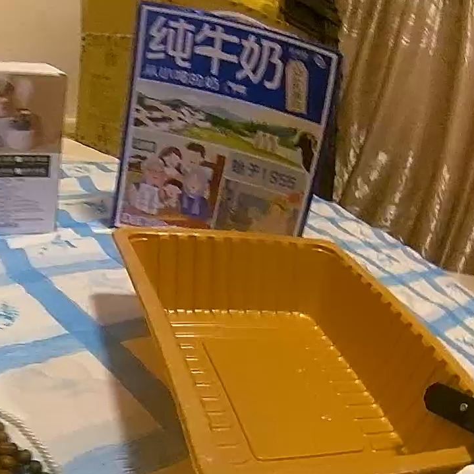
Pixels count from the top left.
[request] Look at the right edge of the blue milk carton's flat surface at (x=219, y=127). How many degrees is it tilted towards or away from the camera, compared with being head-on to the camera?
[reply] 3 degrees away
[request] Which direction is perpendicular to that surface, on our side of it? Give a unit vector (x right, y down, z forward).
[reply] x=0.07, y=0.29, z=-0.95
